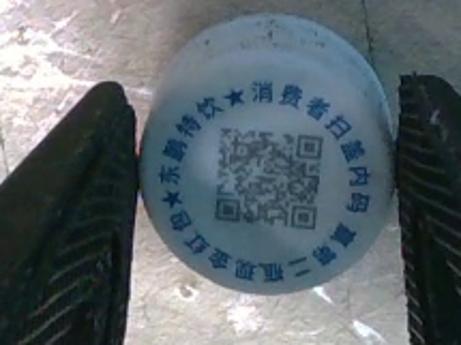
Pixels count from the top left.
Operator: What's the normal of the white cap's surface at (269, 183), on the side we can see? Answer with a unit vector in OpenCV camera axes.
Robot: [-0.07, 0.36, -0.93]
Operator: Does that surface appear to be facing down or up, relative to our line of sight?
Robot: down
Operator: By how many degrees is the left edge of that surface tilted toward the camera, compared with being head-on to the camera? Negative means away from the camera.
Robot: -1
